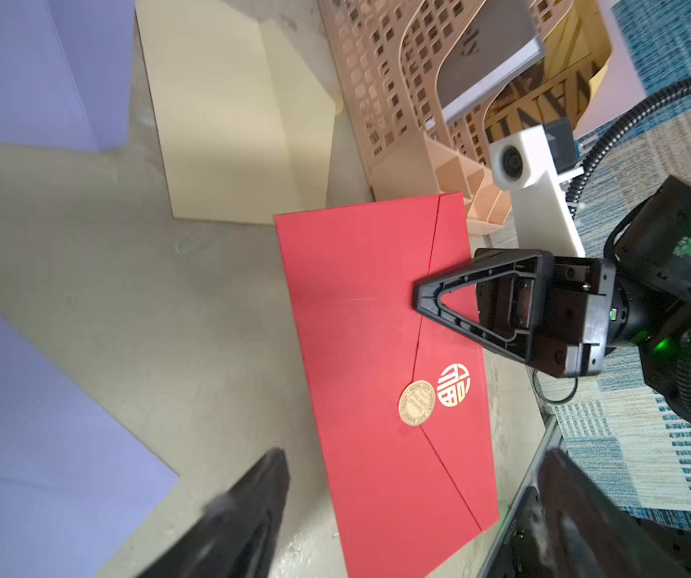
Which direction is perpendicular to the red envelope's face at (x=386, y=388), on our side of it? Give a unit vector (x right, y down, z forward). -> (0.28, 0.13, -0.95)
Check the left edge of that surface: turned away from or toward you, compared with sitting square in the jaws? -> Toward.
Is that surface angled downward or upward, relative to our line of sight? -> Down.
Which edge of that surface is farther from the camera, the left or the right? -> Right.
